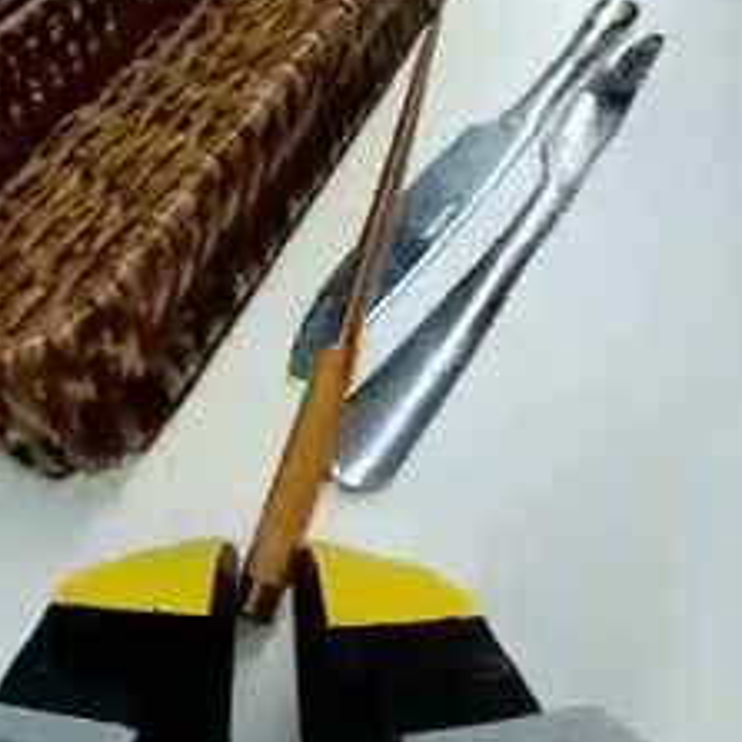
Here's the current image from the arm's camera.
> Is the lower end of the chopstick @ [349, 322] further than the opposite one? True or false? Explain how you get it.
Ends: lower [251, 619]; upper [434, 20]
Axis, upper to lower (right, down, forward): (-0.22, 0.82, -0.53)
Result: False
